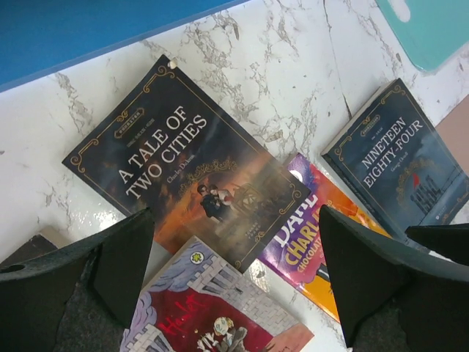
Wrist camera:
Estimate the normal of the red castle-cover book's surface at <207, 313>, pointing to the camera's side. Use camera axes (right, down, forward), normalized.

(0.31, 0.21, -0.93)

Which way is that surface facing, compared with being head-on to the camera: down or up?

down

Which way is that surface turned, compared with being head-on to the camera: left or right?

right

